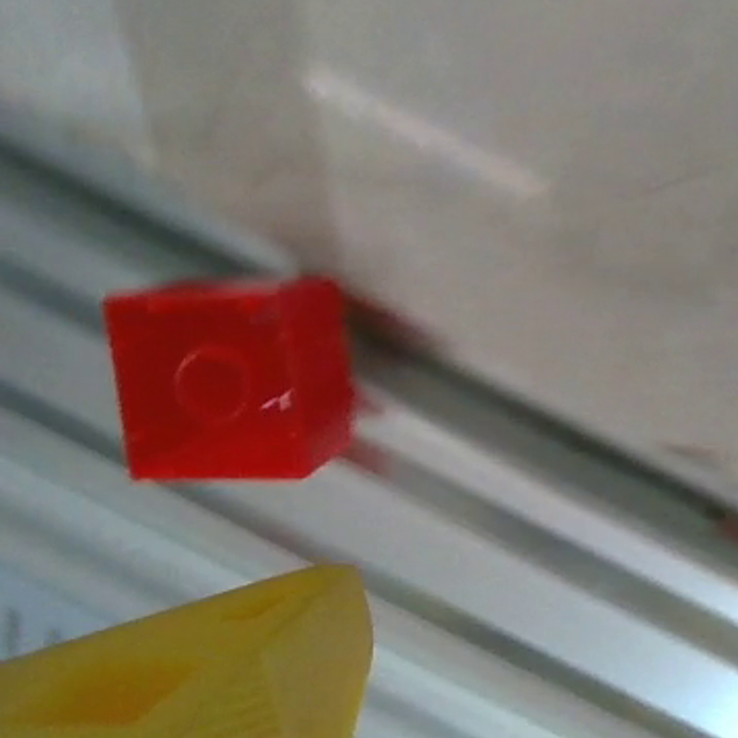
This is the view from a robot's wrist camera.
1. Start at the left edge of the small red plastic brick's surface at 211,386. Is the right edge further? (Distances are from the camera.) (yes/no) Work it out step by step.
Normal (right, down, forward): [-0.40, 0.28, -0.87]
Result: No
